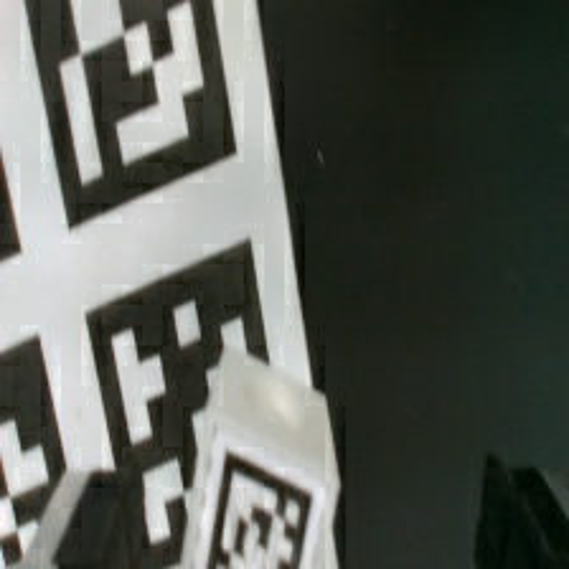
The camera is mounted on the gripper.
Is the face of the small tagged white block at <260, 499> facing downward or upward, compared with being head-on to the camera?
downward

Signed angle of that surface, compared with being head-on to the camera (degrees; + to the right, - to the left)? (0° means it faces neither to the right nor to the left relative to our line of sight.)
-4

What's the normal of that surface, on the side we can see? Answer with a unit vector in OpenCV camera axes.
[0.00, 0.18, -0.98]

